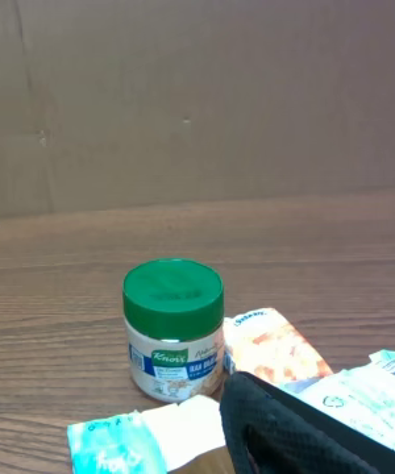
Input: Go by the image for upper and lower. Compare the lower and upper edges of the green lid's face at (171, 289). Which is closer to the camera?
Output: The lower edge.
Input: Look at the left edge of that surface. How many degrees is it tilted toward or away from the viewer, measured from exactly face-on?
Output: Away from the viewer by 2 deg.
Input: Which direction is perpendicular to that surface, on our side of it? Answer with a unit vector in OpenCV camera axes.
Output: x=-0.01, y=-0.86, z=-0.50
